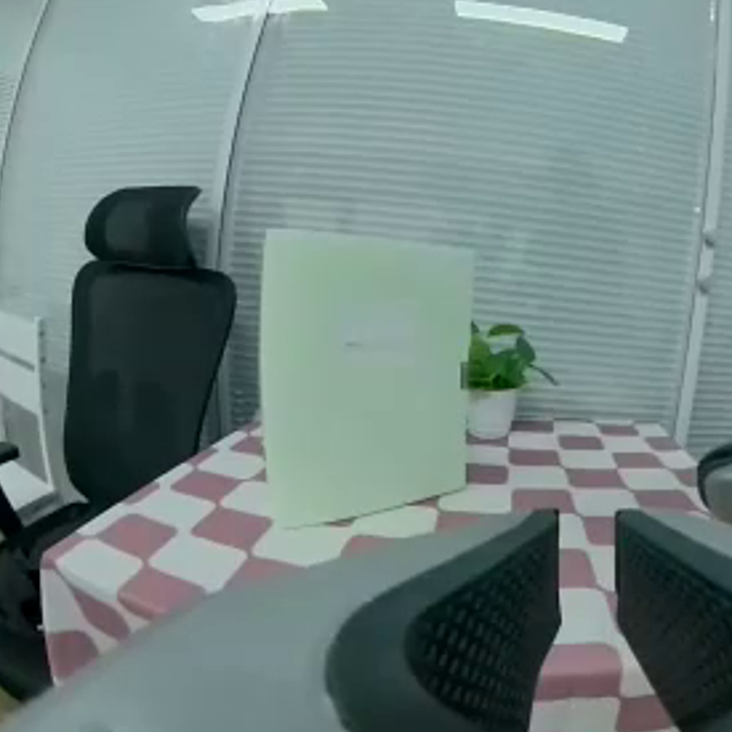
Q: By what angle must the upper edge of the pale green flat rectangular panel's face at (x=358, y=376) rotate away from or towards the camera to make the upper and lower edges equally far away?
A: Turn it 14° away from the camera
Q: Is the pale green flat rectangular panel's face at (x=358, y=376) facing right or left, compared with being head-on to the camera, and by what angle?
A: 13° right
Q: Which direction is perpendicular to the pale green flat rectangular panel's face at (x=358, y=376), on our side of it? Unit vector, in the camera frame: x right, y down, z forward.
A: x=0.24, y=0.21, z=-0.95
